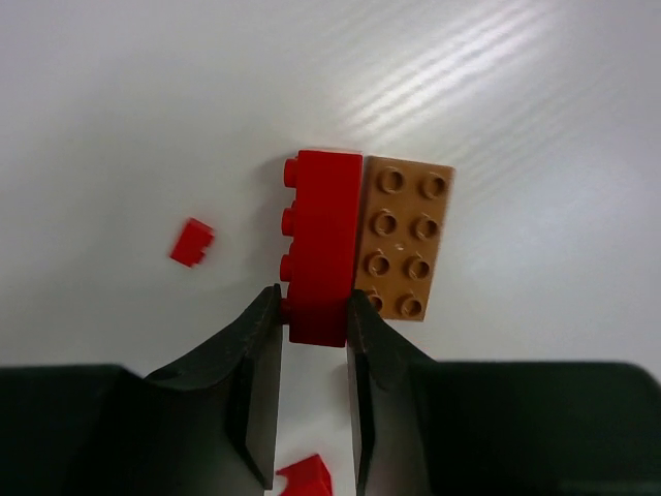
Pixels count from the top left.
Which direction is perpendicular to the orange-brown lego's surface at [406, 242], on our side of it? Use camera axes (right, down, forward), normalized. [0.12, 0.26, -0.96]
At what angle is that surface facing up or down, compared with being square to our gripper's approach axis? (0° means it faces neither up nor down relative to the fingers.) 34 degrees up.
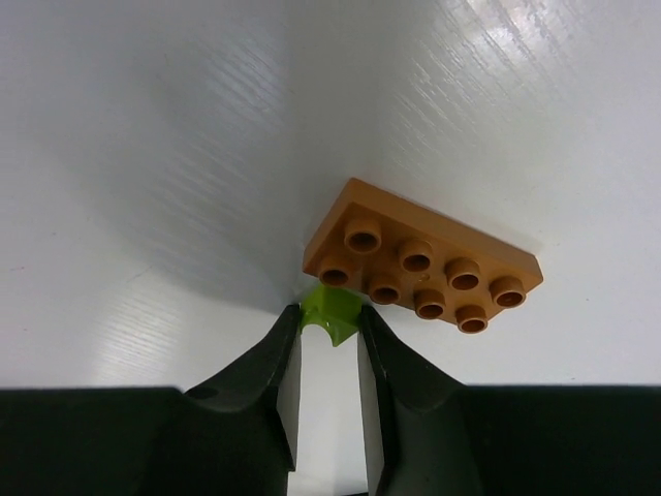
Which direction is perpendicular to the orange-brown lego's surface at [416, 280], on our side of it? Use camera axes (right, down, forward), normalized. [-0.04, 0.71, -0.70]
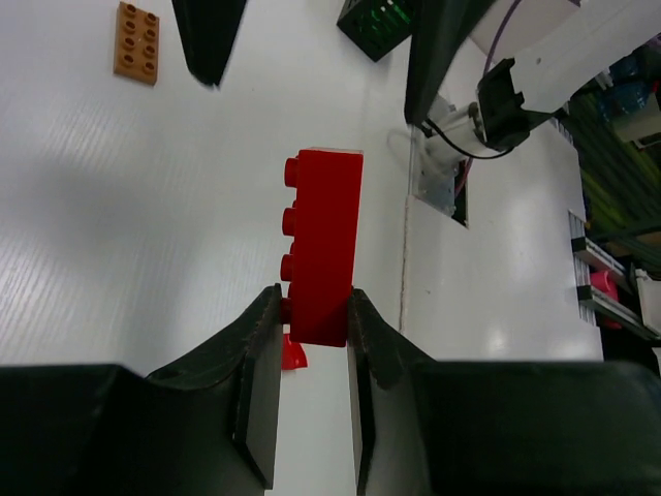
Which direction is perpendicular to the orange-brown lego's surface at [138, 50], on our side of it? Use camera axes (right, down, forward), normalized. [0.61, -0.22, -0.76]
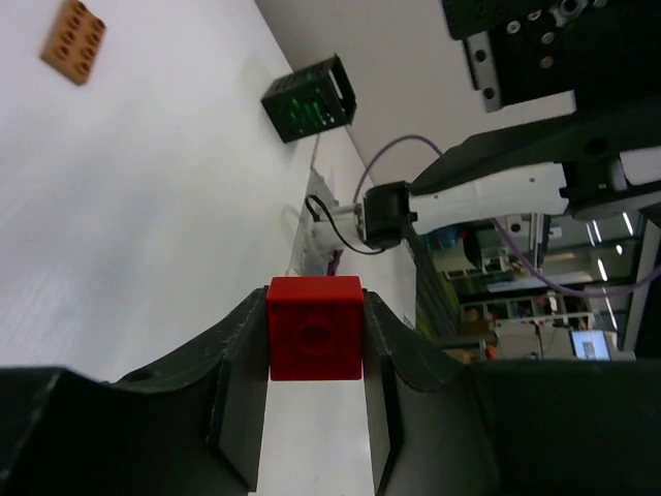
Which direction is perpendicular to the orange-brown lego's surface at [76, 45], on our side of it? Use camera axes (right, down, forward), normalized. [0.89, -0.17, -0.43]
